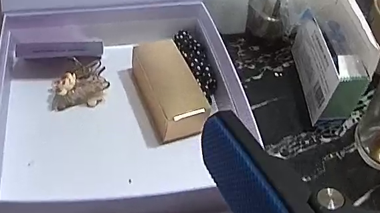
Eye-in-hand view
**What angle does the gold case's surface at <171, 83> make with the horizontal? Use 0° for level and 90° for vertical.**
2 degrees

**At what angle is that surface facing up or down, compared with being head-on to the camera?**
Up by 41 degrees

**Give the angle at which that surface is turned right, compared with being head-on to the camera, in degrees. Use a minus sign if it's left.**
7

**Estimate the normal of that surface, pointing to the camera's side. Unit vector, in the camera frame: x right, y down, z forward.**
(0.13, -0.61, -0.78)

